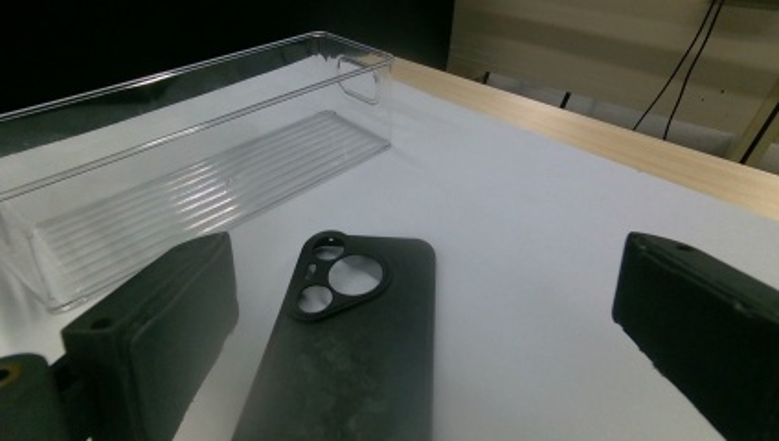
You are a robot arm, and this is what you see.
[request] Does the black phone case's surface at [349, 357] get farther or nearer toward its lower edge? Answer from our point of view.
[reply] Nearer
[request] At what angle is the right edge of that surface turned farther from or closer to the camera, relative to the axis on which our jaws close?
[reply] 2 degrees closer to the camera
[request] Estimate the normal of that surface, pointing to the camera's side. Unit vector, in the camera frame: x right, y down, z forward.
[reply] [-0.02, -0.75, -0.66]
